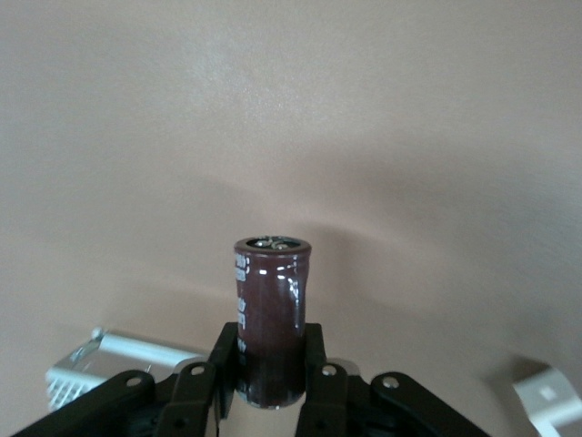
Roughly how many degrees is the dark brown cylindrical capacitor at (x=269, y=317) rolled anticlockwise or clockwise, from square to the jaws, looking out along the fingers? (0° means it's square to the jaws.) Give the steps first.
Ends: lower (x=267, y=408); upper (x=271, y=236)
Axis, upper to lower (right, down, forward): (-0.03, 0.99, 0.16)
Fingers: (0.01, -0.08, 1.00)
Result: Clockwise by 3°.
